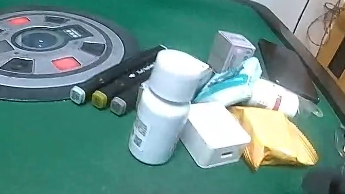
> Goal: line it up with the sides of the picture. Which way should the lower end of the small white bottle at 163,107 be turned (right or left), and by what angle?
turn it 18° right
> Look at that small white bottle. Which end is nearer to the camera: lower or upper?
upper
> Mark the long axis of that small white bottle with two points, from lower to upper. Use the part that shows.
145,163 and 181,51
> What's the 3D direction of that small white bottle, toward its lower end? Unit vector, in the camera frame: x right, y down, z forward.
x=-0.28, y=0.86, z=0.42
